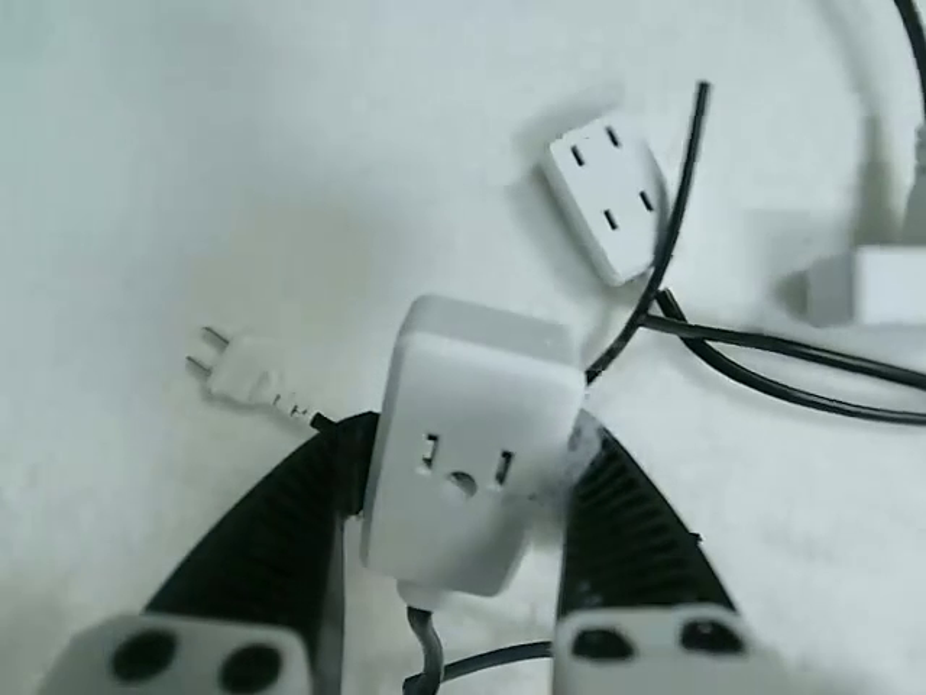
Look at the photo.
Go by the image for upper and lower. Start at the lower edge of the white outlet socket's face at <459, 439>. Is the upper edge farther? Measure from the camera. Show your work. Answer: Normal (right, down, forward): (-0.11, 0.38, -0.92)
Result: nope
